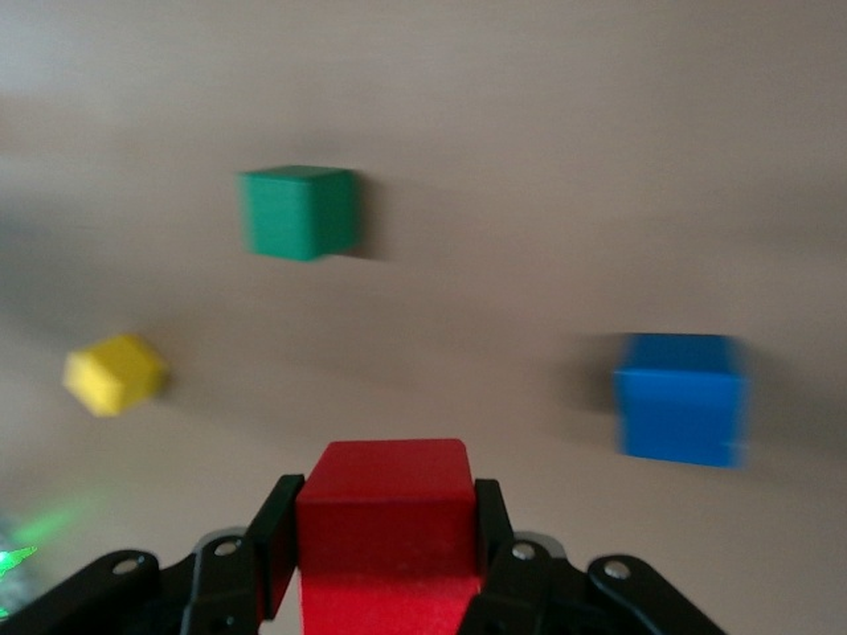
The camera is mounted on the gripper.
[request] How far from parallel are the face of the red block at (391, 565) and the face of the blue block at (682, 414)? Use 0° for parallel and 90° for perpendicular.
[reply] 30 degrees
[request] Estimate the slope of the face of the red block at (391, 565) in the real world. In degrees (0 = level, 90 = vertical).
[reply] 30 degrees
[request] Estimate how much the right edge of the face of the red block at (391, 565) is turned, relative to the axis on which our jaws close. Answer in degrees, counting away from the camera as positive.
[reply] 0
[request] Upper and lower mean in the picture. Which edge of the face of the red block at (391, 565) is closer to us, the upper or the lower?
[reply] Upper
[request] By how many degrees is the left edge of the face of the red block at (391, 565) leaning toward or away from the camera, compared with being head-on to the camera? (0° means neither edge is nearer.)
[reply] 3 degrees away
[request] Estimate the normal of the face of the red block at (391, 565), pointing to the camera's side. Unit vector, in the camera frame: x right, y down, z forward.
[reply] [0.00, 0.08, -1.00]
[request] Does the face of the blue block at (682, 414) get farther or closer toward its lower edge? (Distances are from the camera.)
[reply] Farther
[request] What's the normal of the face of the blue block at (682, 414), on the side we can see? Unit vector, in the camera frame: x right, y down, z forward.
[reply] [-0.43, 0.33, -0.84]
